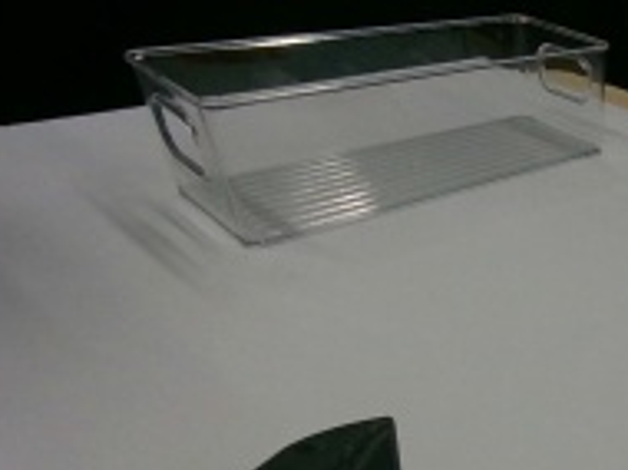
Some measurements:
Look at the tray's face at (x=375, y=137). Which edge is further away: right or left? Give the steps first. Normal (right, down, forward): [0.42, 0.38, -0.83]
Result: the right edge
